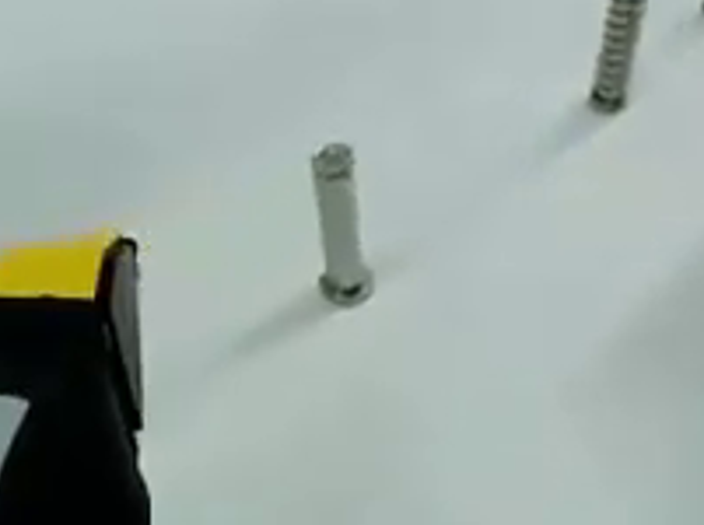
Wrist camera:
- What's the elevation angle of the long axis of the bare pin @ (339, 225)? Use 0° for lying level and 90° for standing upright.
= 88°
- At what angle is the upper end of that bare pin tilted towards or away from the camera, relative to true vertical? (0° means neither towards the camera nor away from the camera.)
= 2° towards
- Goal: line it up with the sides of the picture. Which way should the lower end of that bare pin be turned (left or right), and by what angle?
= turn it 7° left
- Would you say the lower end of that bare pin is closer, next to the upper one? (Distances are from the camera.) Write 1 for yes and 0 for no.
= 0
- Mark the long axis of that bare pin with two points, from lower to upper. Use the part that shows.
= (350, 306) and (330, 145)
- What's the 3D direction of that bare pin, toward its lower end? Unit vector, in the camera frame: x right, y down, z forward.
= [0.06, 0.61, 0.79]
